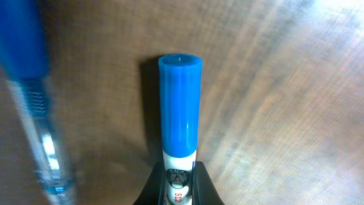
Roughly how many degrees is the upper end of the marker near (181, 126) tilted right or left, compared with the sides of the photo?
0 degrees
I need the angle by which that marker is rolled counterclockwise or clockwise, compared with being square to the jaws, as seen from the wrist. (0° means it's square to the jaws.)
0 degrees
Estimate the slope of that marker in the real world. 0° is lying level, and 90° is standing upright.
6 degrees
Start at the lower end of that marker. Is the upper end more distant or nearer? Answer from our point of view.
nearer
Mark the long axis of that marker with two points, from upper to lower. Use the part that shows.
(180, 54) and (181, 204)
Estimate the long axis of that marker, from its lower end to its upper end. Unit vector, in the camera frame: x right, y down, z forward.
x=0.00, y=-0.90, z=-0.43
